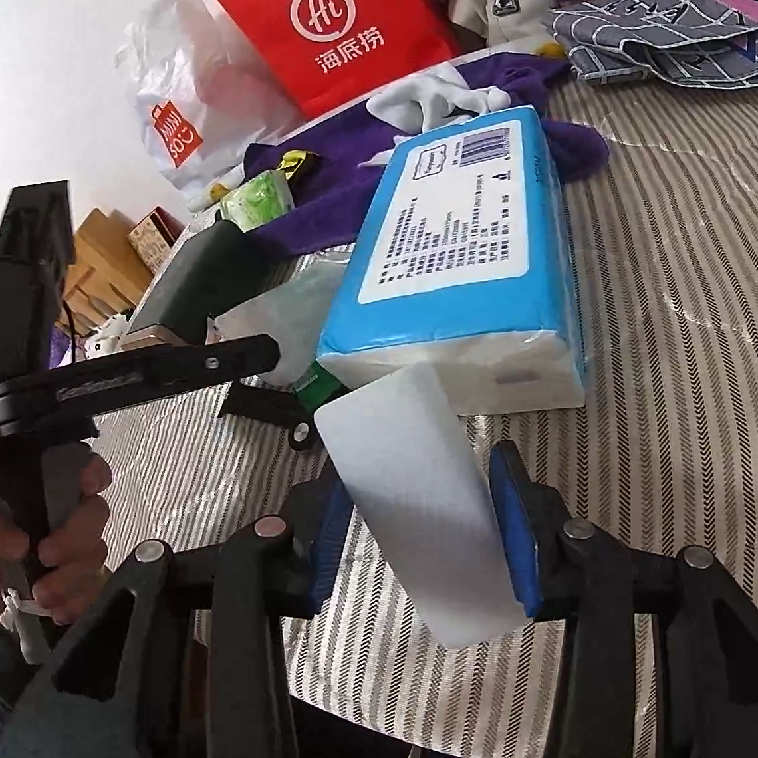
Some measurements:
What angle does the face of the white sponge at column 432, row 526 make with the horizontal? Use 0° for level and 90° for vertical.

40 degrees

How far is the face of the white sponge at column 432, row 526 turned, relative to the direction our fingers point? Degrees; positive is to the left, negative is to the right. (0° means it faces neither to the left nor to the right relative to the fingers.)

5

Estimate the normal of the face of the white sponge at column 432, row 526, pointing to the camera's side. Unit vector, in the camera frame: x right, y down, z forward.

(-0.19, 0.07, -0.98)

